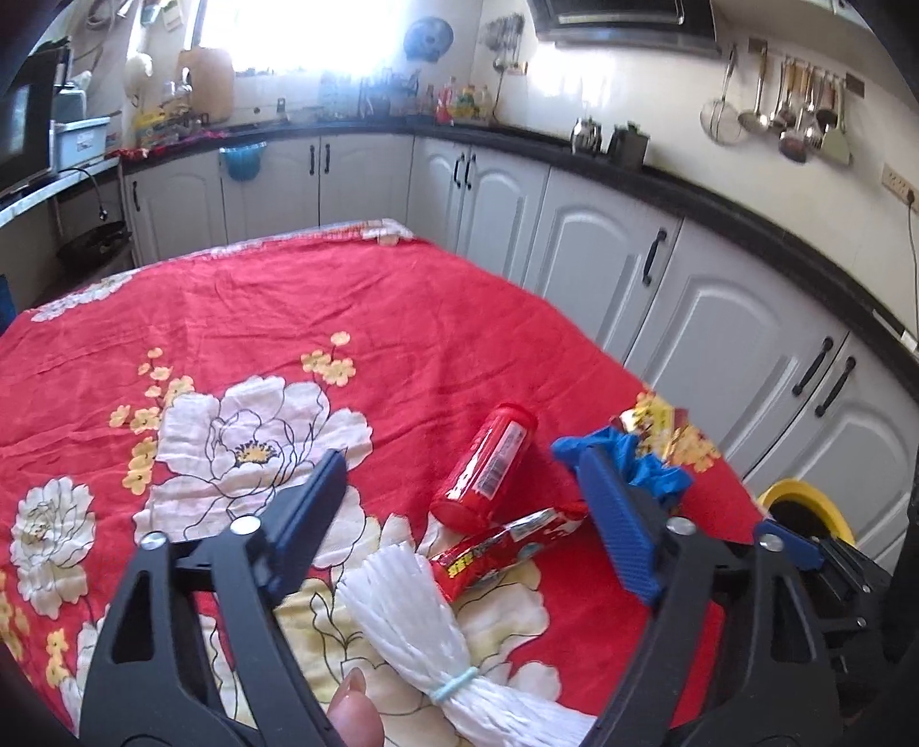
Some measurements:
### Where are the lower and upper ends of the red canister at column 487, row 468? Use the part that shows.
column 449, row 529 and column 522, row 407

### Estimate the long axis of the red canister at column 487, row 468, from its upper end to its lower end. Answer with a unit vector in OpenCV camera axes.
(-0.47, 0.56, -0.68)

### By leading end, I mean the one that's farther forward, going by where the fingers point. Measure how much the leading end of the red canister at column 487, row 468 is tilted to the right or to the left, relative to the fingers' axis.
Right by 31°.

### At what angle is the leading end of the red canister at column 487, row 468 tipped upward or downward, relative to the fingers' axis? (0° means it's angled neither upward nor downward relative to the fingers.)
Up by 23°.

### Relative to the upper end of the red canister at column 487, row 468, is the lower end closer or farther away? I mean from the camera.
Closer.

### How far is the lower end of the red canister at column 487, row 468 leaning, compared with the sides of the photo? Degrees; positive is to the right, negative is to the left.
-31

